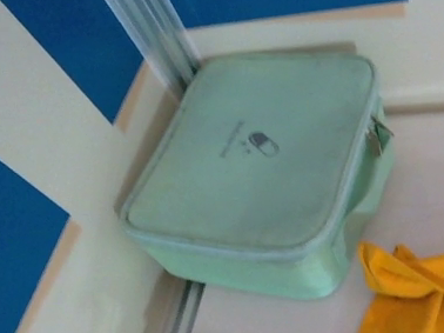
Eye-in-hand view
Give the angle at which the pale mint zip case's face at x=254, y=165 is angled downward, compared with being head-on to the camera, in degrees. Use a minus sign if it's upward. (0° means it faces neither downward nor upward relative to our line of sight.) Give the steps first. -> Normal (right, down, forward): x=-0.39, y=-0.63, z=-0.67
Result: -43
